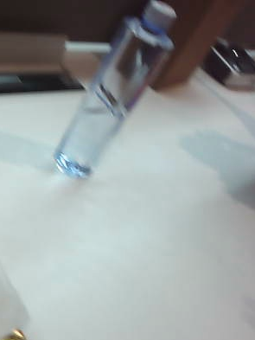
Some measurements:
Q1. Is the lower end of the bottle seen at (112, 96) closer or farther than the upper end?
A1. farther

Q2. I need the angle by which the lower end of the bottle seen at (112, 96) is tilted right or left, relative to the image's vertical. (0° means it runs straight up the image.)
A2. left by 29 degrees

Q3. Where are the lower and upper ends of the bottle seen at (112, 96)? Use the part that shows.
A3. (67, 174) and (164, 3)

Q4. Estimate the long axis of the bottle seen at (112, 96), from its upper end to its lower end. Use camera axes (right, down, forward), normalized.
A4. x=-0.48, y=0.73, z=0.50

